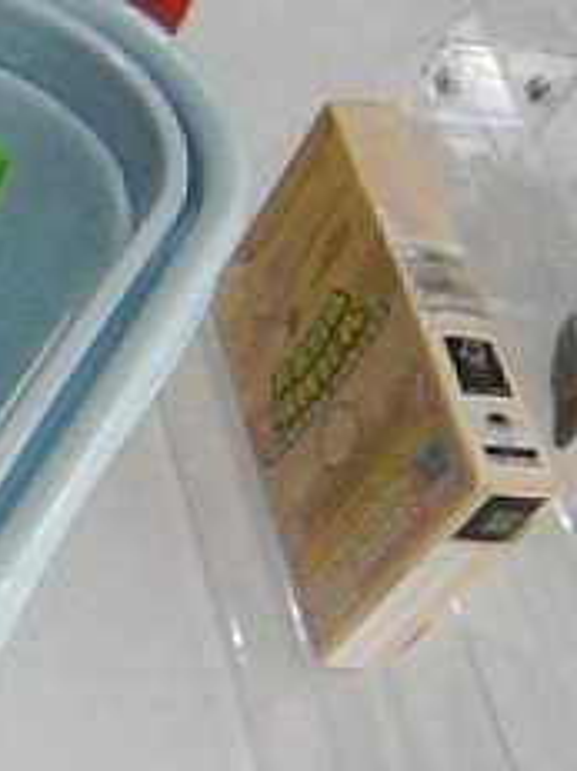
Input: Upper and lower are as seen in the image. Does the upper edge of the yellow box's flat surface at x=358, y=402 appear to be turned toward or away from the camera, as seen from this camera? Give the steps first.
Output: Normal (right, down, forward): (-0.86, -0.12, -0.50)
Result: Away
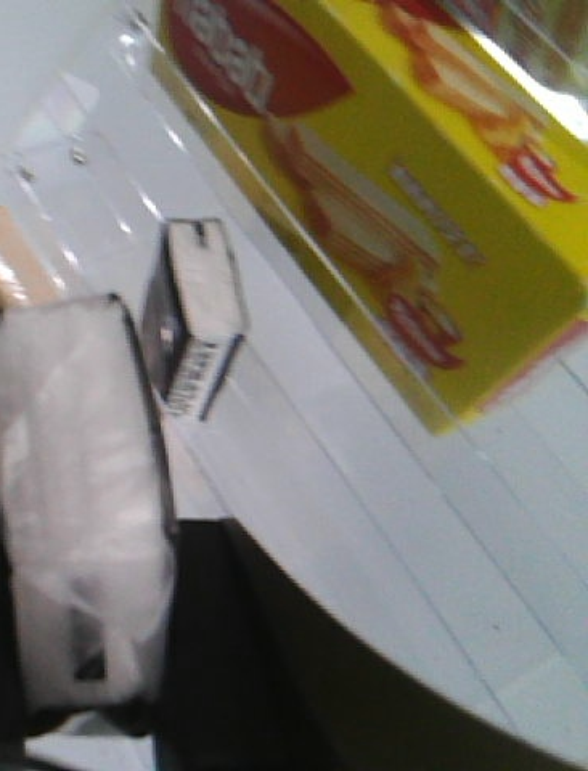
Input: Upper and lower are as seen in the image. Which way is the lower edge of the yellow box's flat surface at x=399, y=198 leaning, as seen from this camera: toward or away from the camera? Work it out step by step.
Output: Normal (right, down, forward): (-0.76, 0.38, -0.53)
Result: Away
